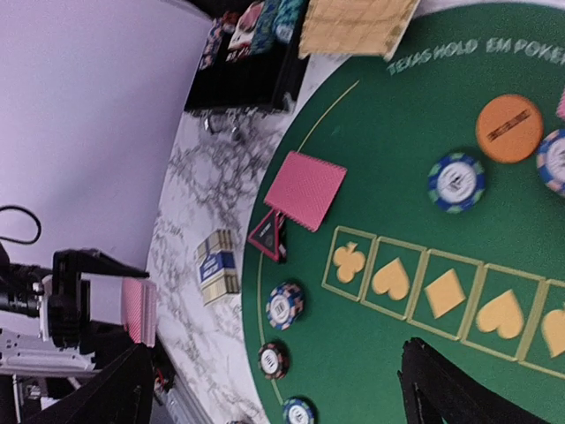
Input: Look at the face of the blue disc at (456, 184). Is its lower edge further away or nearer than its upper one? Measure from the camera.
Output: nearer
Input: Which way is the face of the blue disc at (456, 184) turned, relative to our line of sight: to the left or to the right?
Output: left
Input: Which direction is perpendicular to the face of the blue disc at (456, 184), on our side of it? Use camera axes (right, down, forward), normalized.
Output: (-0.74, -0.15, -0.65)
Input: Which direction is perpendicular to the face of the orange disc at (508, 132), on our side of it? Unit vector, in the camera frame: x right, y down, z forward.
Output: (-0.74, -0.14, -0.66)
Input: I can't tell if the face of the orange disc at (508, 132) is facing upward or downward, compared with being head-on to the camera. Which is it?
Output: up
